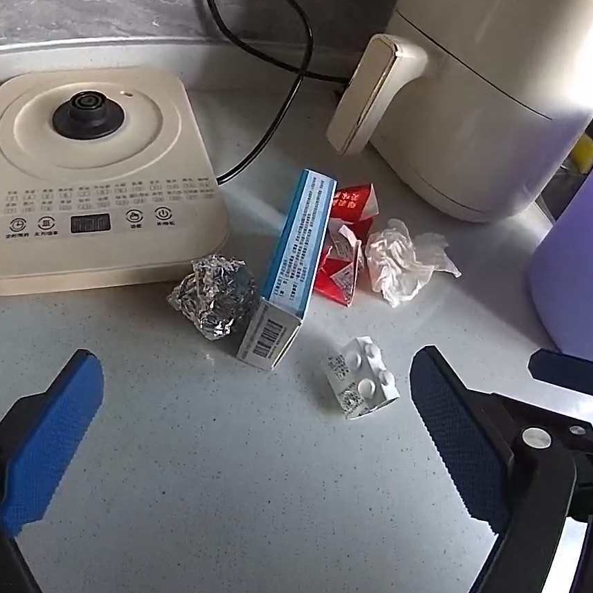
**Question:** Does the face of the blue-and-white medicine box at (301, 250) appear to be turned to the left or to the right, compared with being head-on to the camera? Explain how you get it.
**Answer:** Normal (right, down, forward): (0.31, -0.54, -0.78)
Result: To the right

